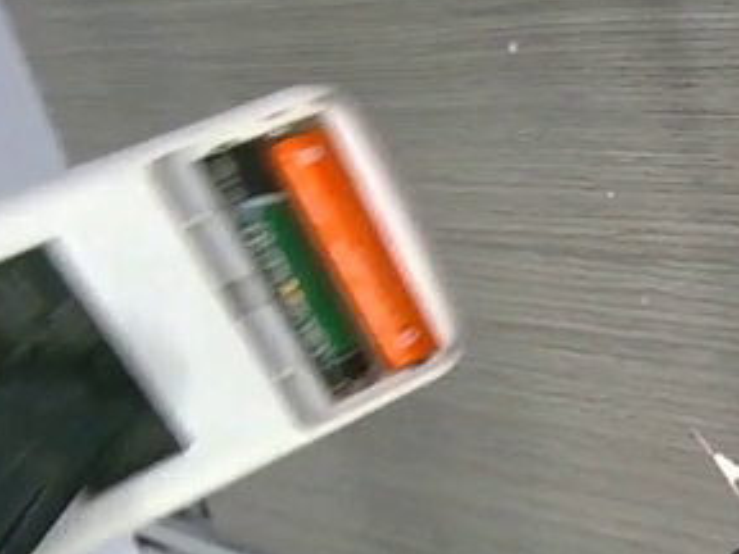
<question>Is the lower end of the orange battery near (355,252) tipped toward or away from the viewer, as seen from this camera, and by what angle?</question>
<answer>2 degrees away from the viewer</answer>
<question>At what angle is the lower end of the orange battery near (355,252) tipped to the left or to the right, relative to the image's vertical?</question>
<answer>29 degrees to the right</answer>
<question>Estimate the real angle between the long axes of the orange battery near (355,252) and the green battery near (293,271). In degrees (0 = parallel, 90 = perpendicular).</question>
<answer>2 degrees</answer>
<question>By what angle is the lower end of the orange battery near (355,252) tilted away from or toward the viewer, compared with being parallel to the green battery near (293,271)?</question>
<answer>1 degree toward the viewer</answer>
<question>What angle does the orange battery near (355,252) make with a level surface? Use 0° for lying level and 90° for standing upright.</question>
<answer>5 degrees</answer>
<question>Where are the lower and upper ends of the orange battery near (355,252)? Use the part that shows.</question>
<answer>(418,363) and (288,133)</answer>
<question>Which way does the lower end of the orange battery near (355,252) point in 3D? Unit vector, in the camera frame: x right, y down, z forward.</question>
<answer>(0.46, 0.89, 0.05)</answer>
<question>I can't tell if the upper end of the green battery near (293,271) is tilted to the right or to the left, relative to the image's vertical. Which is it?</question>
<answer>To the left</answer>
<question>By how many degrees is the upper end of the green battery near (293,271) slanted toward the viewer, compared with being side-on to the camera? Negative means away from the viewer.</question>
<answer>3</answer>
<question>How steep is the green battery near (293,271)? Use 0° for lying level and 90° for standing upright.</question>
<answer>4 degrees</answer>
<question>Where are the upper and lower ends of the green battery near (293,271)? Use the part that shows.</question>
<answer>(227,150) and (355,383)</answer>
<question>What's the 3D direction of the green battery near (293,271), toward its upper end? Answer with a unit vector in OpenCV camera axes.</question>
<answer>(-0.43, -0.90, -0.07)</answer>
